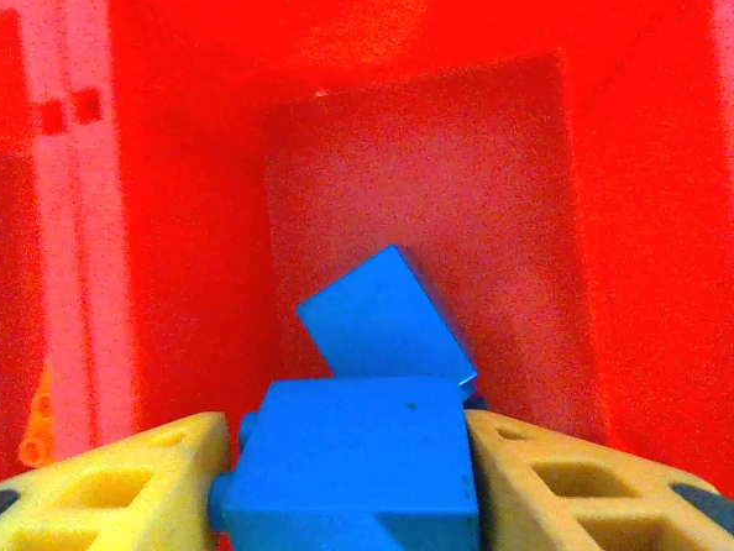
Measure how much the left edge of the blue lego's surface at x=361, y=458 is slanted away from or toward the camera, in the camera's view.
Away from the camera by 7 degrees

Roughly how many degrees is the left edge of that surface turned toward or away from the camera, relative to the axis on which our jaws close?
Away from the camera by 6 degrees

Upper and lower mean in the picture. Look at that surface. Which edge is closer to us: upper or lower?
The lower edge

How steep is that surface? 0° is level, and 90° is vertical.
63 degrees

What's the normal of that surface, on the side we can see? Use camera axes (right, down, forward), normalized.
(-0.09, -0.88, -0.46)

